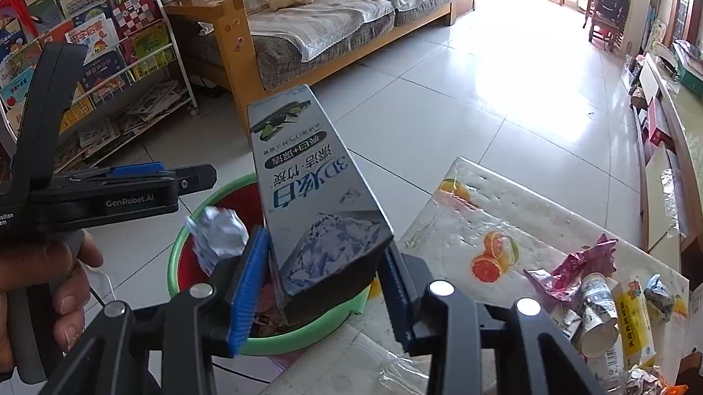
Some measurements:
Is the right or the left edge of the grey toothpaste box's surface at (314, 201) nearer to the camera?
Right
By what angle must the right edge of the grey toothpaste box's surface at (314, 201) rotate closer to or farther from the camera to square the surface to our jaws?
Turn it farther from the camera by 23 degrees
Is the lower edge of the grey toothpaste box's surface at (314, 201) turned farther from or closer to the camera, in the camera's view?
Closer
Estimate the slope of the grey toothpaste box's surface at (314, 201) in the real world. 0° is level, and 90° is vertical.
18 degrees
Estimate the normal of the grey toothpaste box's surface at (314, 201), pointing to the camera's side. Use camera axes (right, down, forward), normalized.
(-0.33, -0.60, -0.73)
